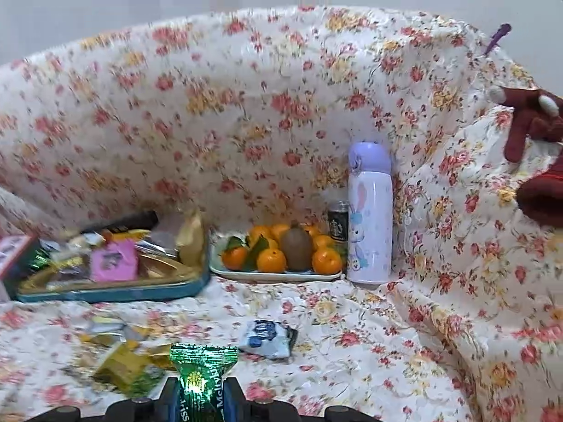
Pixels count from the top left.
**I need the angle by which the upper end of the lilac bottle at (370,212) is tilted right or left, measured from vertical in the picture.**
0 deg

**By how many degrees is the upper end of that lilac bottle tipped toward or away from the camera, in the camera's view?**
away by 3 deg

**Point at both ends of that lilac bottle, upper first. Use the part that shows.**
(368,142) and (368,283)

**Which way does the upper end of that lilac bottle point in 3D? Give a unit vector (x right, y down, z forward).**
x=0.01, y=-1.00, z=0.04

